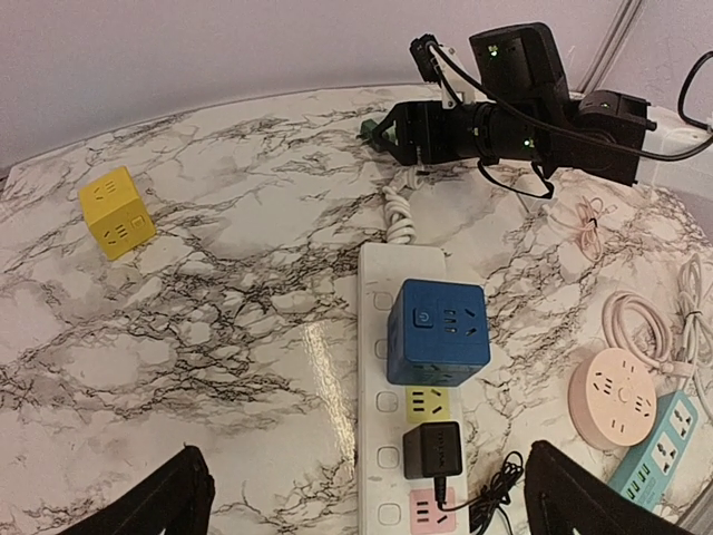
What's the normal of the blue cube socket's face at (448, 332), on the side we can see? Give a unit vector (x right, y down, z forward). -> (0.11, -0.51, -0.85)
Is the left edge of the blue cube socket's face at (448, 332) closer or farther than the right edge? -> Closer.
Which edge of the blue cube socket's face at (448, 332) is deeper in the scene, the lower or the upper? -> Upper.
